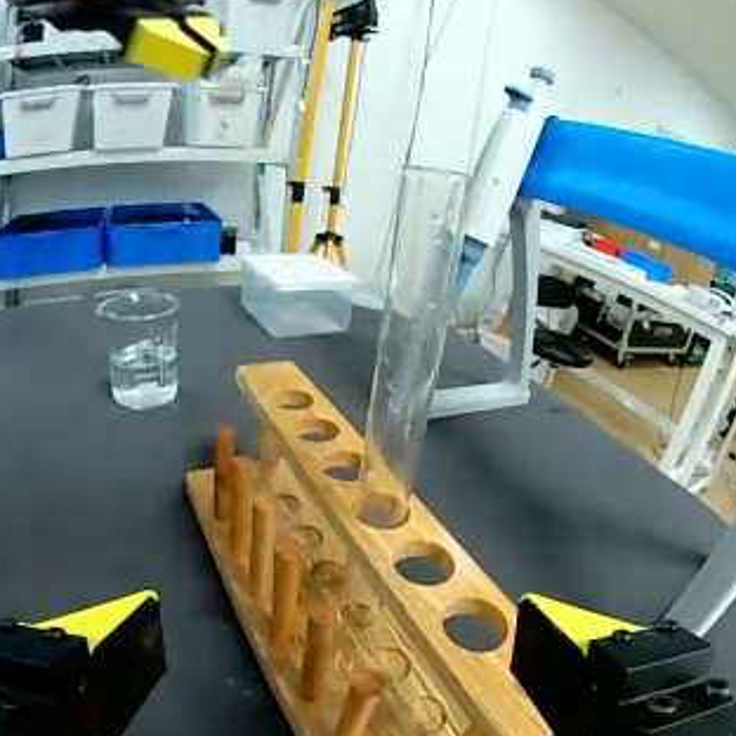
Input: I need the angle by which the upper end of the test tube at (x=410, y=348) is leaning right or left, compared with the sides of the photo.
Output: 10 deg right
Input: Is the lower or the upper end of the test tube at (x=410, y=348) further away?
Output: the lower end
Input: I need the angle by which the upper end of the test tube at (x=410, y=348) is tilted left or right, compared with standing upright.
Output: 0 deg
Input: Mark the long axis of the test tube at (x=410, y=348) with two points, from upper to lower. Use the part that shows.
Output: (x=440, y=170) and (x=376, y=526)
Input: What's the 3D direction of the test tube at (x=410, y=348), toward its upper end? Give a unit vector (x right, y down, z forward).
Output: (0.13, -0.91, -0.39)
